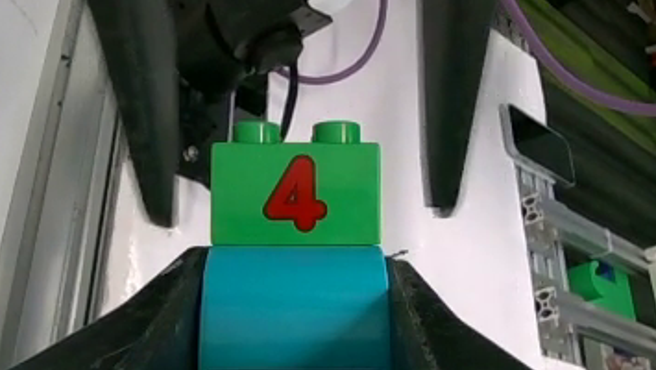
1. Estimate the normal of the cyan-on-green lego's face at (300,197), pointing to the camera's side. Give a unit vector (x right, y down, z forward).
(0.06, -0.08, -0.99)
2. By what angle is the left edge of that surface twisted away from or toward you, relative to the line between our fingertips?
4° toward.
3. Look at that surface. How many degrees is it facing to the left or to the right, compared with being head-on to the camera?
2° right.
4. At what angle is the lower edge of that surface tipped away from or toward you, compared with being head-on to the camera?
4° toward.
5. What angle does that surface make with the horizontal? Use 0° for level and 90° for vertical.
43°.
